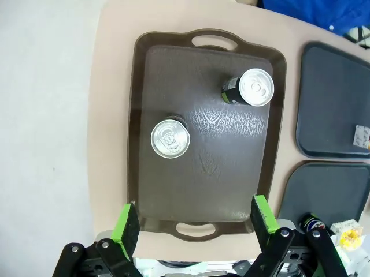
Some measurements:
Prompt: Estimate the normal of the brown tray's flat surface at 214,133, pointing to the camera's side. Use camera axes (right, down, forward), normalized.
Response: (0.04, 0.18, -0.98)

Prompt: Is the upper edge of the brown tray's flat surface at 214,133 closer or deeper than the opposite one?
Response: Closer.

